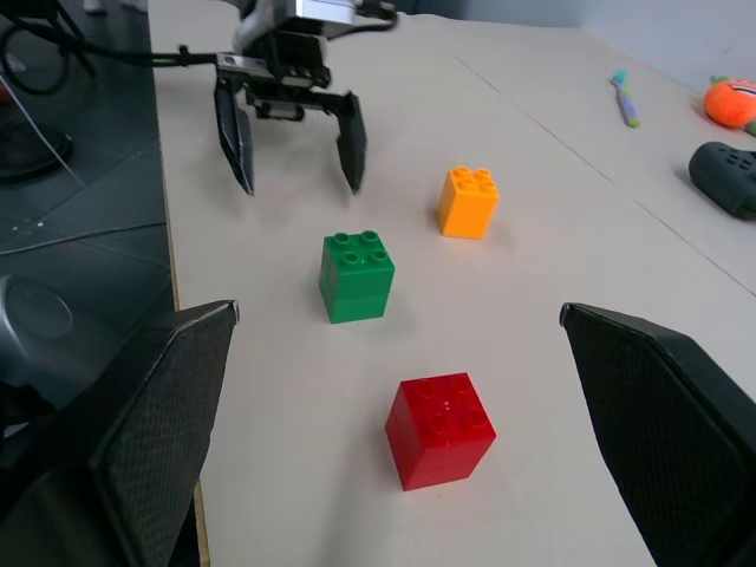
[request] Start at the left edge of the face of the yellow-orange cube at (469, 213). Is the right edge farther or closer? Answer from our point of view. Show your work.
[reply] Normal (right, down, forward): [0.09, 0.67, -0.73]
Result: Farther
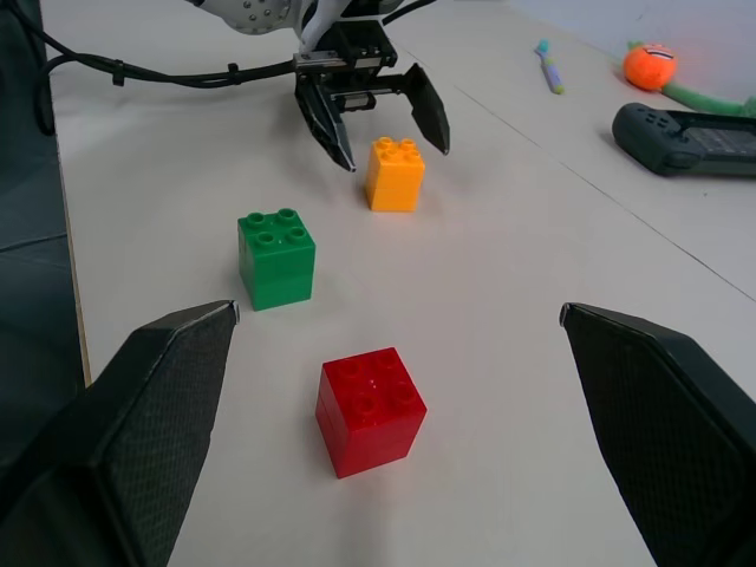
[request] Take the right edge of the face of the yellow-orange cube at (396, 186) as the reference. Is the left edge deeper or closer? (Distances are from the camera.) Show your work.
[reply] Normal (right, down, forward): [0.22, 0.69, -0.69]
Result: Closer
